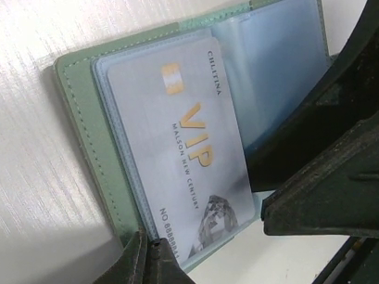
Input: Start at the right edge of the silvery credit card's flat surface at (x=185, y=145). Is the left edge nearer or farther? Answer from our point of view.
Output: Nearer.
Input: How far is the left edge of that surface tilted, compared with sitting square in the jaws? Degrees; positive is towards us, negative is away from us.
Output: 35
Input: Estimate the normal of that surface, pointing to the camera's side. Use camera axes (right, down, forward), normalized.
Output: (0.61, -0.01, -0.79)
